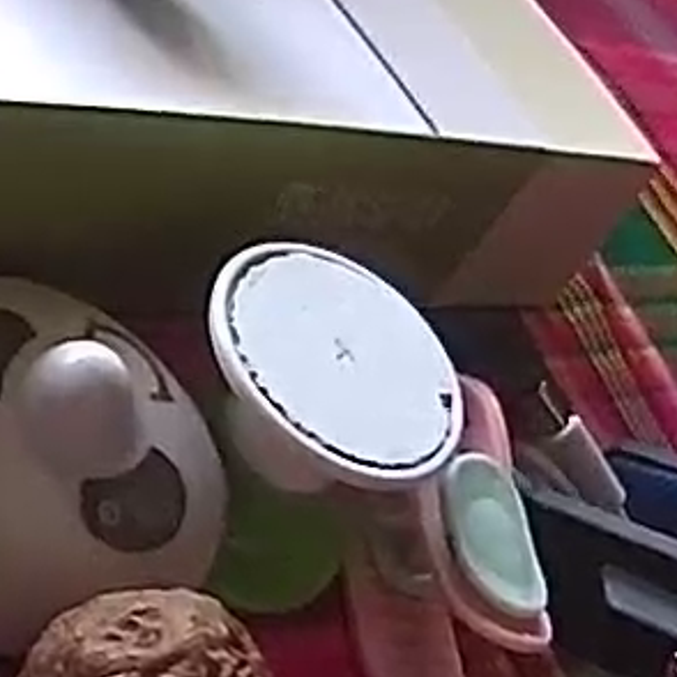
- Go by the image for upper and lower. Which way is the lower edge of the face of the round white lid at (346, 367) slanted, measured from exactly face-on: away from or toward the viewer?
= Toward the viewer
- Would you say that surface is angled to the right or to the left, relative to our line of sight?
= To the right
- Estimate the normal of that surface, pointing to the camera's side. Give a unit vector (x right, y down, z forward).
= (0.53, -0.62, -0.58)
